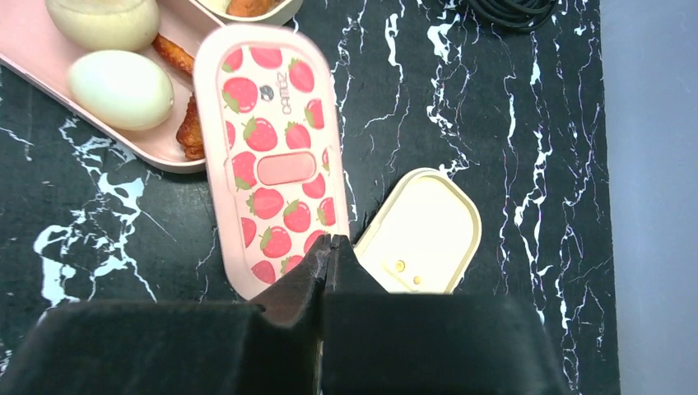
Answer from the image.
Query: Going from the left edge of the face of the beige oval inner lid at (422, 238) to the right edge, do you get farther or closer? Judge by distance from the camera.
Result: farther
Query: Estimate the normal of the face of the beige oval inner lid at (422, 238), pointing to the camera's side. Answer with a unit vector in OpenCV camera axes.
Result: (0.37, -0.09, -0.92)
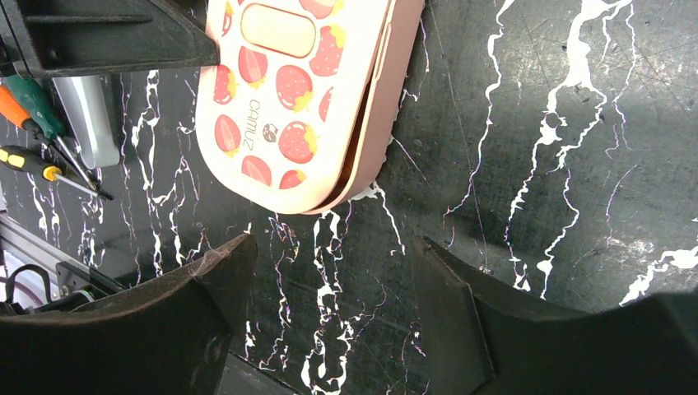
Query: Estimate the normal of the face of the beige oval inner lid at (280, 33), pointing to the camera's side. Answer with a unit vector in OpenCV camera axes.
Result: (-0.42, 0.24, -0.88)
